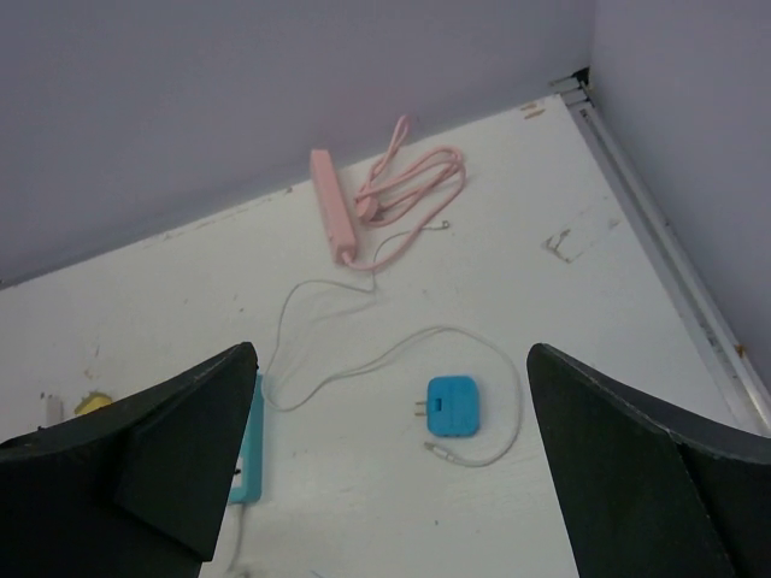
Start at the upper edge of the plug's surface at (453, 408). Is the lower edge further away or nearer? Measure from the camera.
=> Nearer
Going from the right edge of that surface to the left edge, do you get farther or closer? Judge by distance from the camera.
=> Farther
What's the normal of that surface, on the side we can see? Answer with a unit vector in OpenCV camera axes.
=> [-0.31, -0.46, -0.83]
